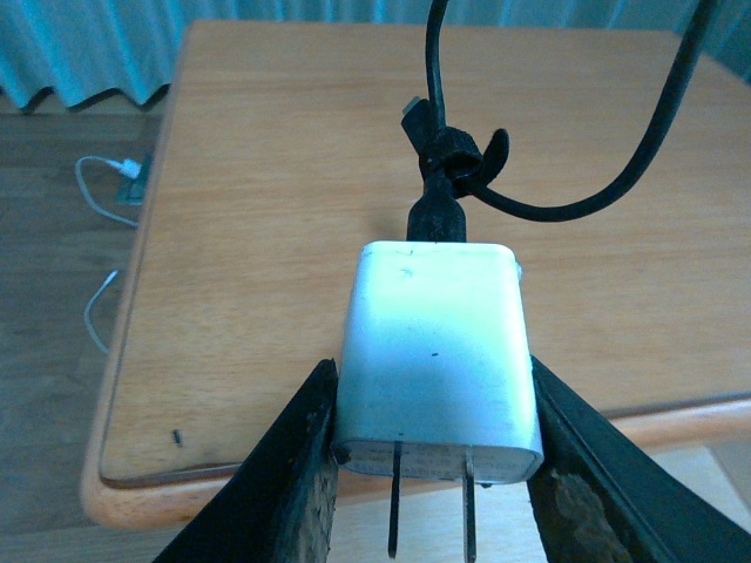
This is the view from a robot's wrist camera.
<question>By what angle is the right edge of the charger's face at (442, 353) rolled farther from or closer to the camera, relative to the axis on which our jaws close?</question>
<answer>4° closer</answer>
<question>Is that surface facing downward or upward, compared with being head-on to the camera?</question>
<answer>up</answer>
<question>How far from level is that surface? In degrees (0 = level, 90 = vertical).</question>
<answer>7°</answer>
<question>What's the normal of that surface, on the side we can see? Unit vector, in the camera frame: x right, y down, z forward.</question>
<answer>[-0.04, -0.68, -0.73]</answer>
